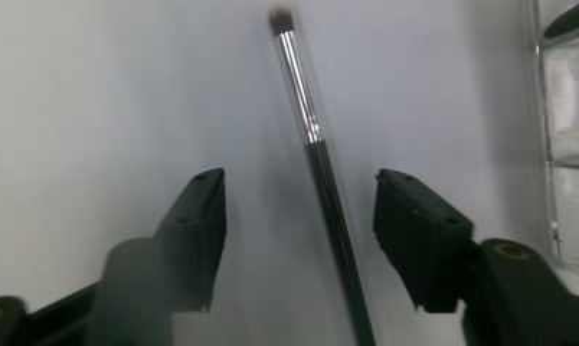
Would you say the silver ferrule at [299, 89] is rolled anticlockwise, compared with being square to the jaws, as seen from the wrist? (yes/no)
Yes
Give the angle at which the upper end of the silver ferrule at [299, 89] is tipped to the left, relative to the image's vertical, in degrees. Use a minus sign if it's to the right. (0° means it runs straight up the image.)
16
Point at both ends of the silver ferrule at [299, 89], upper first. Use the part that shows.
[282, 33] and [315, 142]
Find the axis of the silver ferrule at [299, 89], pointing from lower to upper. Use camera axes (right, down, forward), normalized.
(-0.29, -0.95, -0.14)
